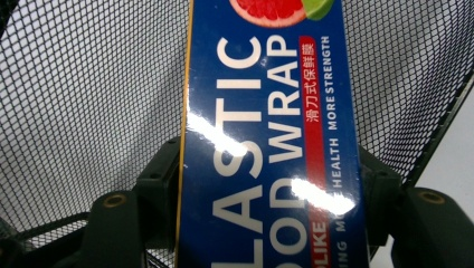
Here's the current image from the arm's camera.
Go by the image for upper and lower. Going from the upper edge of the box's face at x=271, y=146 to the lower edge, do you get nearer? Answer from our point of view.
yes
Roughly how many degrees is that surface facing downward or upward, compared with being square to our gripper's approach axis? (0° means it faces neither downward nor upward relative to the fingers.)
33 degrees up
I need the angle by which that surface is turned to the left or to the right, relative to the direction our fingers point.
4 degrees left
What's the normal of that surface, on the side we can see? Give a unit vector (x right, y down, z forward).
(-0.05, -0.25, -0.97)
